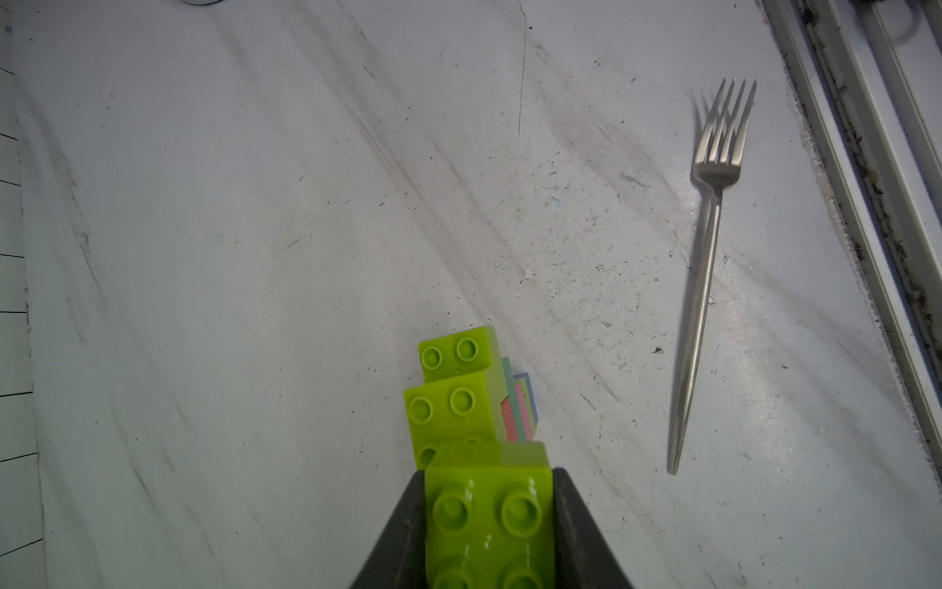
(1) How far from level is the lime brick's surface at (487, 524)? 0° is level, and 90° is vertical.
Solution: 8°
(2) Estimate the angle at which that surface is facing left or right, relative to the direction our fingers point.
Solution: 6° left
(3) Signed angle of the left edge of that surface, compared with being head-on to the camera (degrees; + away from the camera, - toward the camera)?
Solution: 5
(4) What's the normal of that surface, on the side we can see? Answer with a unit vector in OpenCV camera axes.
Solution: [-0.13, -0.17, -0.98]
